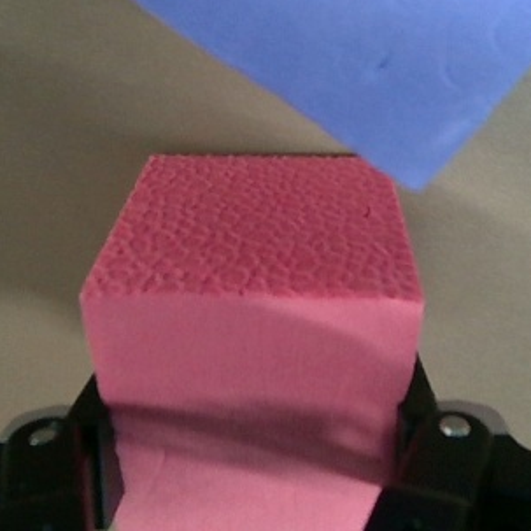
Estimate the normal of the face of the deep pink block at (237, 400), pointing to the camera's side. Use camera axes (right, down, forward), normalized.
x=-0.04, y=0.56, z=-0.83
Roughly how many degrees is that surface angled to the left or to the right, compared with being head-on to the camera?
5 degrees to the left
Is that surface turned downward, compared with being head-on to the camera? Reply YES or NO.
YES
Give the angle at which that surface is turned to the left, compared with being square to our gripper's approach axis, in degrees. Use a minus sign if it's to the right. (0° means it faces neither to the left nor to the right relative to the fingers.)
0
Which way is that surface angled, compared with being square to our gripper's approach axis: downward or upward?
downward
